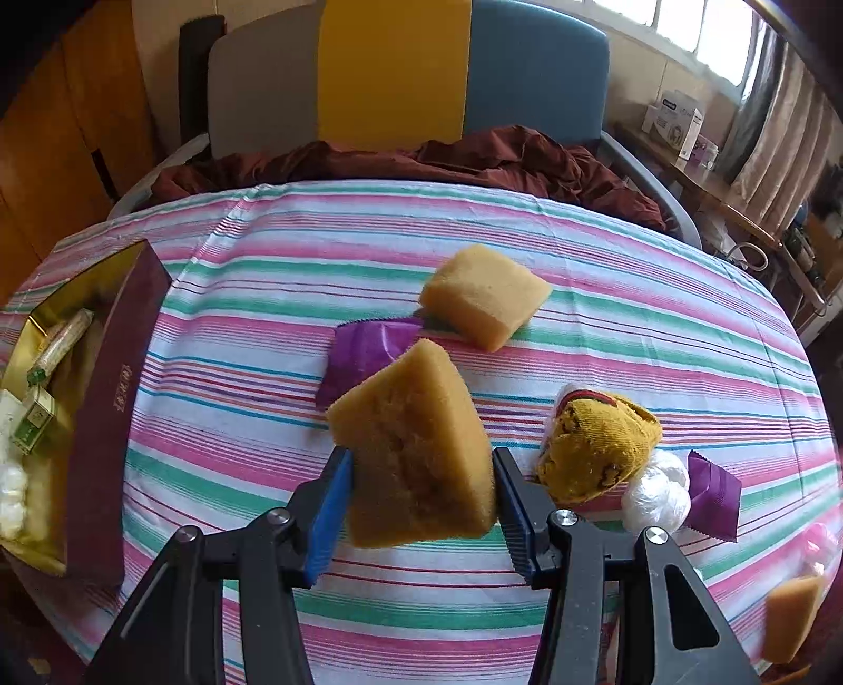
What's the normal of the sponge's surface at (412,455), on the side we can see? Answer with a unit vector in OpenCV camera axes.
[-0.42, -0.19, -0.89]

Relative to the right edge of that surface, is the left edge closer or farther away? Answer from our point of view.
farther away

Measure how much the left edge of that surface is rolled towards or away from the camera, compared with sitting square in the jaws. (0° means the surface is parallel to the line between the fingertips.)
away from the camera by 26°

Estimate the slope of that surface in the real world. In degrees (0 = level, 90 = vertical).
36°

